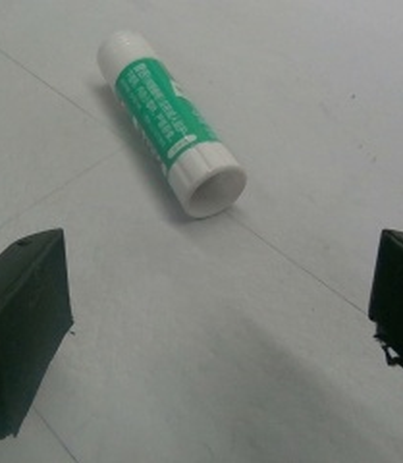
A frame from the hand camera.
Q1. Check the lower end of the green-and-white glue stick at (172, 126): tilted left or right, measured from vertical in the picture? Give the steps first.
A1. Ends: lower (227, 210); upper (111, 35)
Result: Right.

